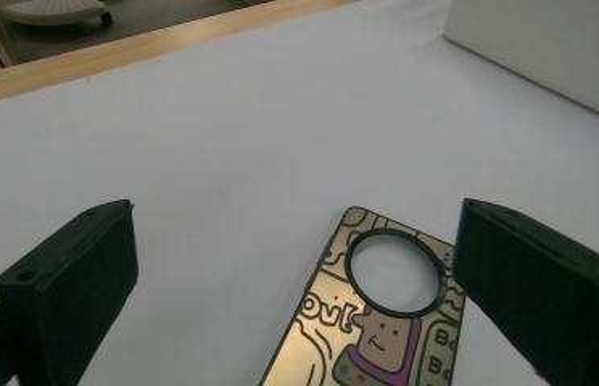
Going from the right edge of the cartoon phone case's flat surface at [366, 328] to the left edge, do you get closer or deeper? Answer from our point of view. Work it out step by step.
Normal (right, down, forward): x=0.11, y=-0.64, z=-0.76
Result: closer
